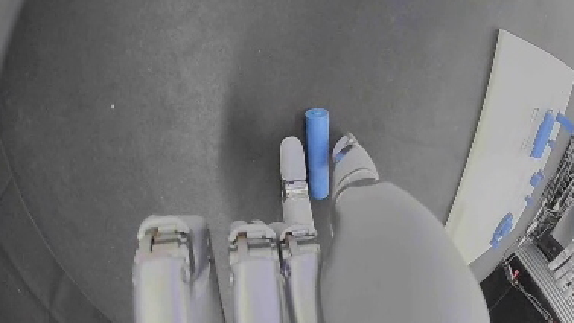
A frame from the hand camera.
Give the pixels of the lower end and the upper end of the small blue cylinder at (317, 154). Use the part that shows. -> (318, 200) and (316, 108)
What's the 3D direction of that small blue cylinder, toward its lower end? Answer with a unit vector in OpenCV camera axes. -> [0.11, 0.86, 0.50]
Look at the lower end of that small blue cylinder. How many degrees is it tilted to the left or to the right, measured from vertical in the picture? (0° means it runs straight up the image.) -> 1° to the right.
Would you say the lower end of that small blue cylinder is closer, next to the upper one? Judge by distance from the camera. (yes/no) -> No.
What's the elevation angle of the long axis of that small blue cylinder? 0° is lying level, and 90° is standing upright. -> 1°.
